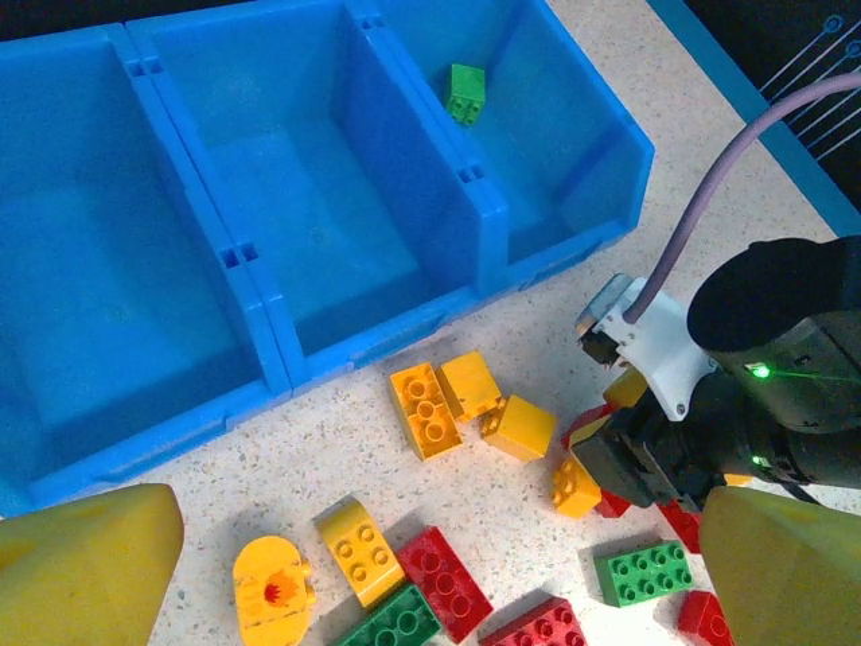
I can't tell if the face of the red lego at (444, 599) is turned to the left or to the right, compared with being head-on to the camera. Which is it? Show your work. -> Normal (right, down, forward): x=0.15, y=-0.42, z=-0.90
Result: To the right
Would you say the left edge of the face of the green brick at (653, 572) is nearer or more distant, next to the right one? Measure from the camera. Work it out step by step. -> Normal (right, down, forward): x=0.23, y=-0.44, z=-0.87
Result: Nearer
